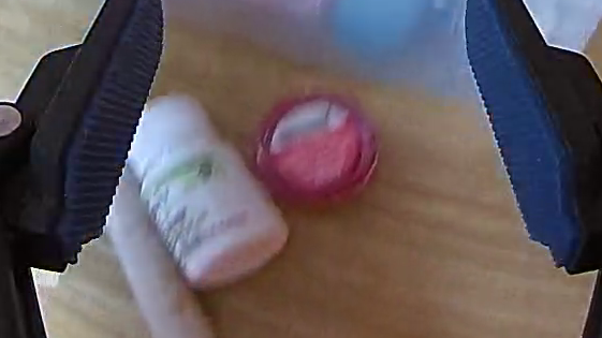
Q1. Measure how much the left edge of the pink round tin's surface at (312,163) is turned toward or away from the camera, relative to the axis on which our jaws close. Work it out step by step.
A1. Normal (right, down, forward): (-0.09, -0.38, -0.92)
Line between the fingertips: (1.00, 0.00, -0.01)
Result: 5° away from the camera

